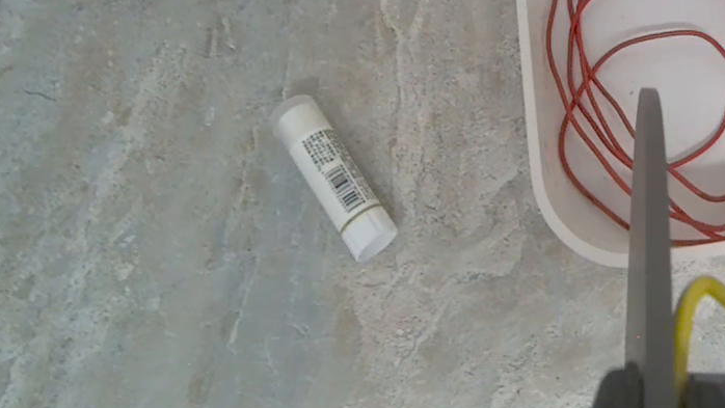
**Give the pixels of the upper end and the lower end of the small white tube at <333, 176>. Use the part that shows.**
<284, 101> and <381, 250>

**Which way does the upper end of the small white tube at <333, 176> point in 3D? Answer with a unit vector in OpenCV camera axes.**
[-0.54, -0.77, 0.33]

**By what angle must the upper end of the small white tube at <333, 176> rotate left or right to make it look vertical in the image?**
turn it 33 deg right

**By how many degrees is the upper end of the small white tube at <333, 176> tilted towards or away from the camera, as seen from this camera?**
23 deg away from the camera

